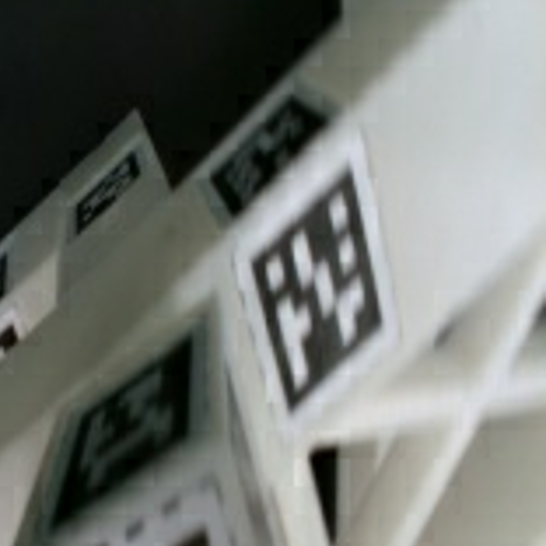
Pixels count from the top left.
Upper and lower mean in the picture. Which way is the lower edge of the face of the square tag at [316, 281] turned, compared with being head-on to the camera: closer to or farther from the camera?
Farther from the camera.
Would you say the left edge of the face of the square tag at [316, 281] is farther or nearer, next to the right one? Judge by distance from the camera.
Nearer.
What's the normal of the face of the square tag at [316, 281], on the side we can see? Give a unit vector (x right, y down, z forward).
[0.33, 0.29, -0.90]
